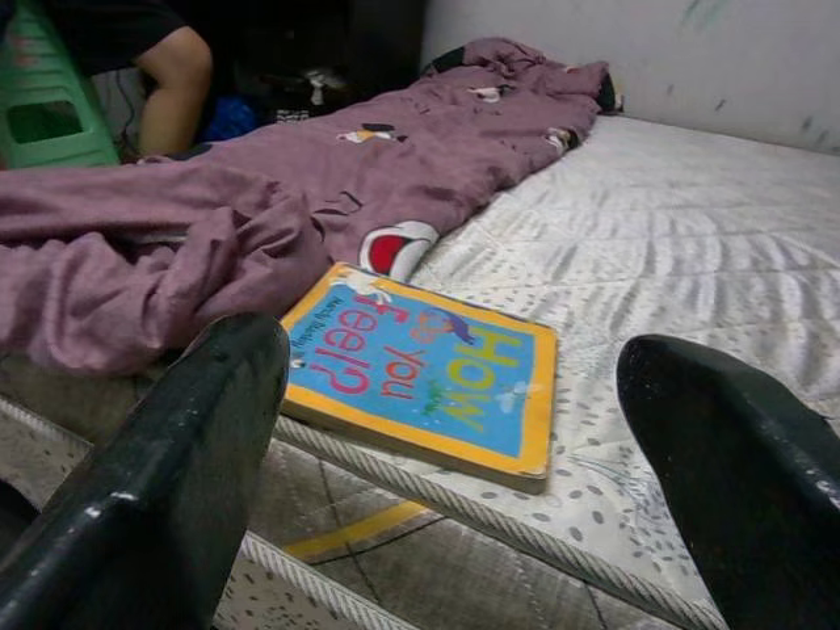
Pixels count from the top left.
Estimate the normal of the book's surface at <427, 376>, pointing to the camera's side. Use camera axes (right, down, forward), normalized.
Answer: (0.17, -0.82, -0.54)
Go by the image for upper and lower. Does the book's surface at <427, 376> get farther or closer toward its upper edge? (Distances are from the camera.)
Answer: farther
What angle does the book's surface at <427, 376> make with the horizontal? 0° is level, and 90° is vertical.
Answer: 1 degree
